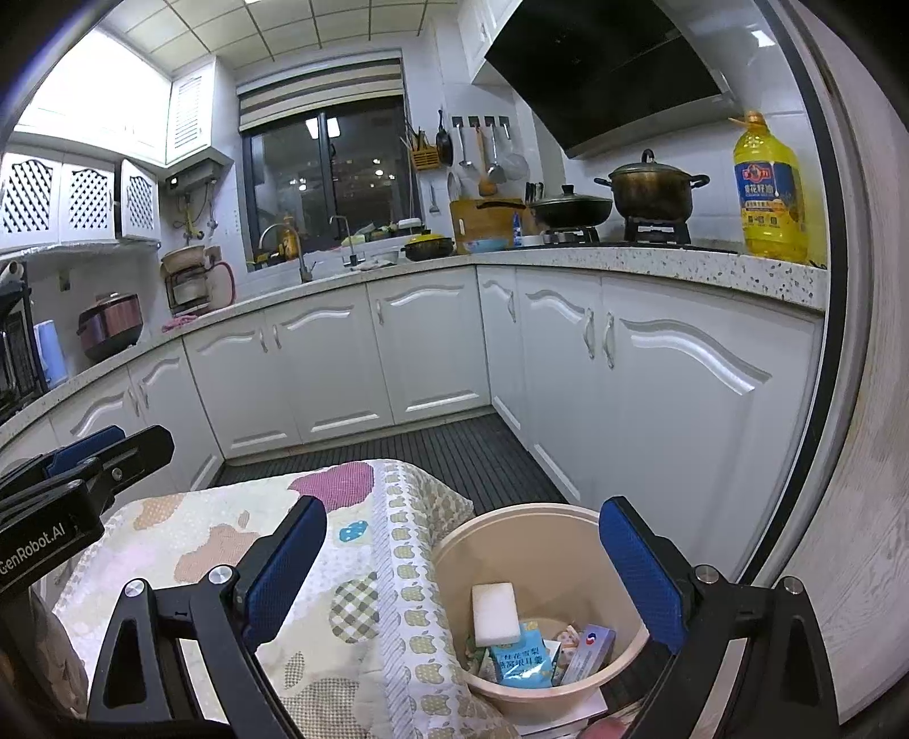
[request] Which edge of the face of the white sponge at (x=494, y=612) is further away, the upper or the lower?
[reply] the upper edge
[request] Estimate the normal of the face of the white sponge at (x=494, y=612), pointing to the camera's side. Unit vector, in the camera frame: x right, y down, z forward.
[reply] (-0.11, -0.89, -0.44)
